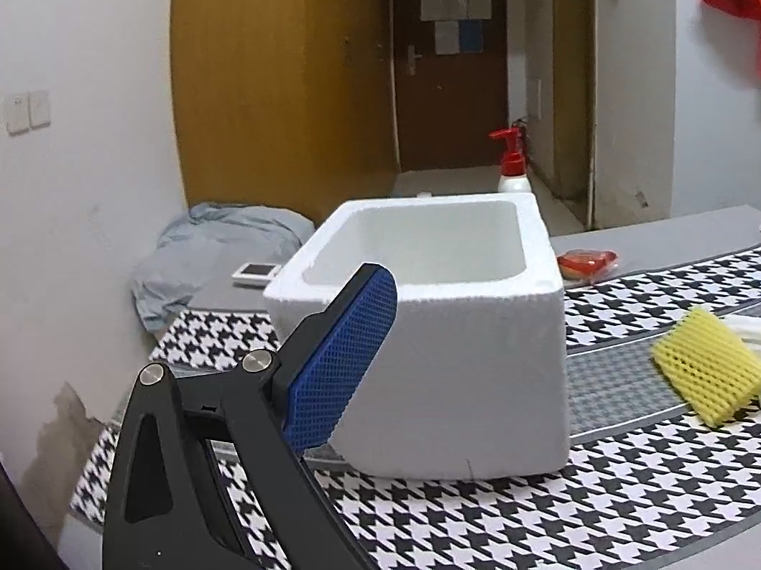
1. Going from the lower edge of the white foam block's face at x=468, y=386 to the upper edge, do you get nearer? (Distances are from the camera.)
Yep.
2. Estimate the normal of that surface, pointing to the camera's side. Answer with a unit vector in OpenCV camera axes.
(-0.22, 0.49, -0.84)
